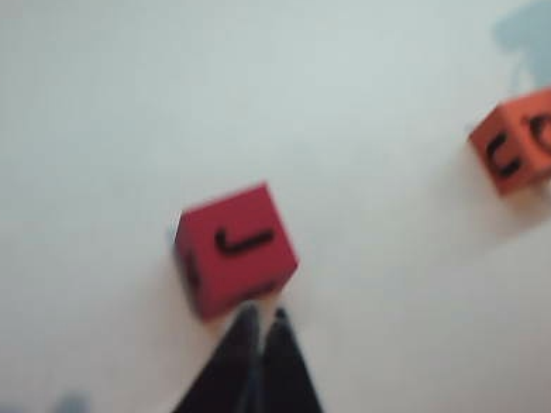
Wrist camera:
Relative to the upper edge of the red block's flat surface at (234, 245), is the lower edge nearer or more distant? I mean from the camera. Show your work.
Normal (right, down, forward): [0.19, -0.27, -0.94]
Result: Nearer
